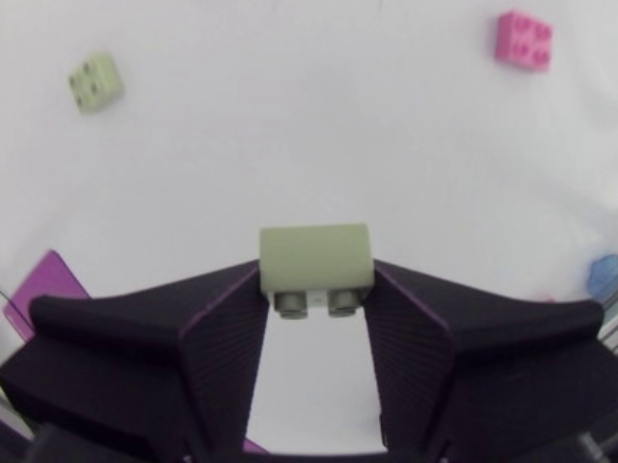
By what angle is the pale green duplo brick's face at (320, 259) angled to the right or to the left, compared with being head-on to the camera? To the right by 2 degrees.
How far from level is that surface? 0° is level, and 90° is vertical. 31 degrees.
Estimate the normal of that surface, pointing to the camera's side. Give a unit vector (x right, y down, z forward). x=0.00, y=-0.11, z=-0.99
